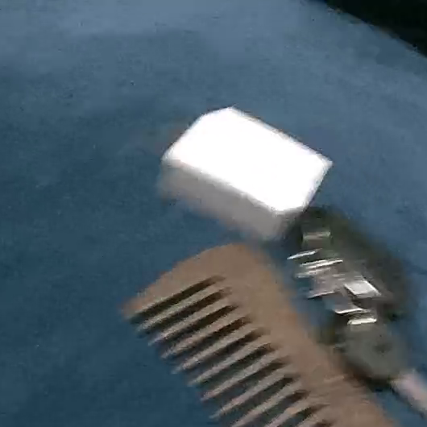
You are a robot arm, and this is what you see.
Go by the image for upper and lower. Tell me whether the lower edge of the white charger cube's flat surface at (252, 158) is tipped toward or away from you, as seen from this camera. toward
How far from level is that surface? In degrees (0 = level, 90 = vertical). 9 deg
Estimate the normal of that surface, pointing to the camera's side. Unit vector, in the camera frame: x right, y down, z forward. x=0.25, y=-0.62, z=-0.74
